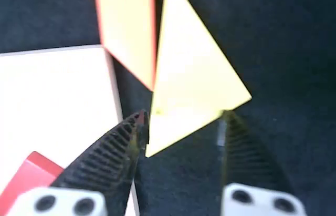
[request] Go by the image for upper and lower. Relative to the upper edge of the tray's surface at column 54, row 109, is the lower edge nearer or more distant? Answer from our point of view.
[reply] More distant
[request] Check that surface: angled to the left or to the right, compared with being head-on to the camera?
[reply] Left
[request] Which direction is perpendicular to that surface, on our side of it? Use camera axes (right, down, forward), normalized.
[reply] x=-0.09, y=0.47, z=-0.88
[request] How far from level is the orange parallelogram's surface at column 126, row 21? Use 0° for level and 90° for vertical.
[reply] 4°
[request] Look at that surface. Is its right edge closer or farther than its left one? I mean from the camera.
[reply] Closer
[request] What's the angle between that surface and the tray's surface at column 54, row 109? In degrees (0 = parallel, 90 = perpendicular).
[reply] 3°
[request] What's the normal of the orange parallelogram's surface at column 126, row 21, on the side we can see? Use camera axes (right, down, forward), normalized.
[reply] x=-0.15, y=0.45, z=-0.88
